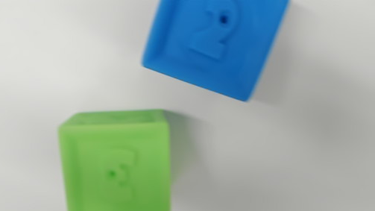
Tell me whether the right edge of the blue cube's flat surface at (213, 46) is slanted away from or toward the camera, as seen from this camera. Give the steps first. Normal (right, down, forward): x=0.09, y=0.07, z=-0.99
Result: away from the camera
